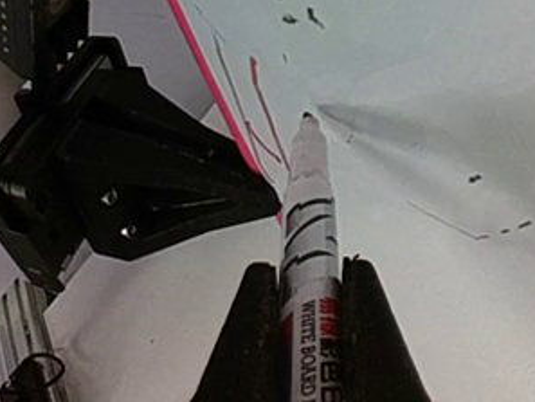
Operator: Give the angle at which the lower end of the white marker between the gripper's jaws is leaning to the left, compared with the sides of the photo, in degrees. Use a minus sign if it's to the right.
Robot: 0
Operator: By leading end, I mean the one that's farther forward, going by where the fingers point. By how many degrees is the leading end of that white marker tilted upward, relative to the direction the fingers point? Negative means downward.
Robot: -13
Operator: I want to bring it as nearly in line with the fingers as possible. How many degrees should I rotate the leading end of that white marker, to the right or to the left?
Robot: 0 deg
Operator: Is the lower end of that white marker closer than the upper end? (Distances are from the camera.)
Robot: Yes
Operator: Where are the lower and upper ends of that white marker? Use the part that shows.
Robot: (308, 401) and (311, 114)
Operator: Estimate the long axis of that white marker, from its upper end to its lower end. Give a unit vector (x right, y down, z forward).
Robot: (-0.07, 0.57, -0.82)
